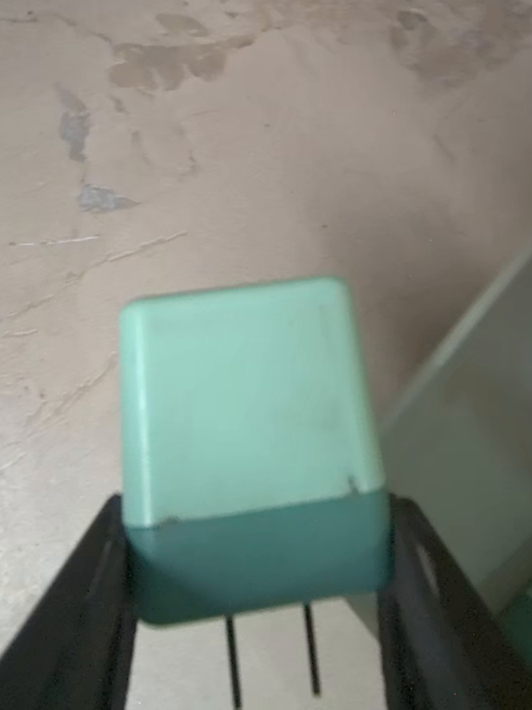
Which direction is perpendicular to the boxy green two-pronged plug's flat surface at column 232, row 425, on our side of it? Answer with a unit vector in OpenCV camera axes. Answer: [0.07, -0.11, -0.99]
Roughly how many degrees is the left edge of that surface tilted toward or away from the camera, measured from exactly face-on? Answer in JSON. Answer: {"direction": "toward", "degrees": 1}
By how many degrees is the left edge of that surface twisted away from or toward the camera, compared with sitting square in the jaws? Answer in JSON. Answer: {"direction": "toward", "degrees": 4}
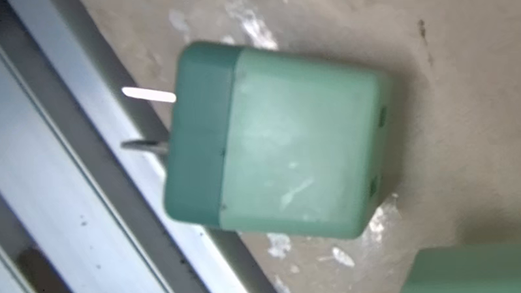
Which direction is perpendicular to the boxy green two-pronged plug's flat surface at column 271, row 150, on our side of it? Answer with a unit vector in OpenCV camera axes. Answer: [-0.36, 0.14, -0.92]
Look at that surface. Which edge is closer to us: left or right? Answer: the right edge
